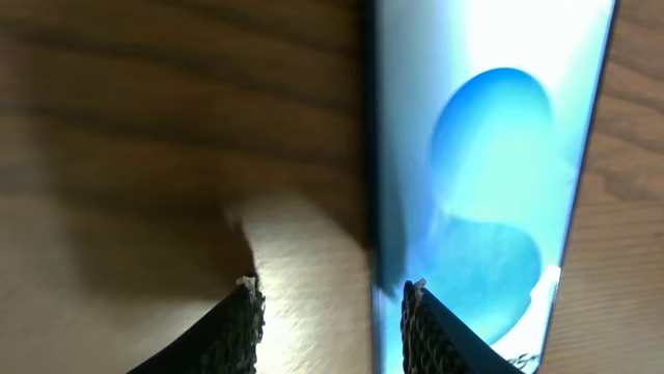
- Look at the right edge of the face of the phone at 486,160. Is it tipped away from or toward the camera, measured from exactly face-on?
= away
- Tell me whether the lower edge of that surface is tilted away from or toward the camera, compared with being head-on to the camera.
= away
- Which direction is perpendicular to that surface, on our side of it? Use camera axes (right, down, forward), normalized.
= x=0.26, y=0.32, z=-0.91
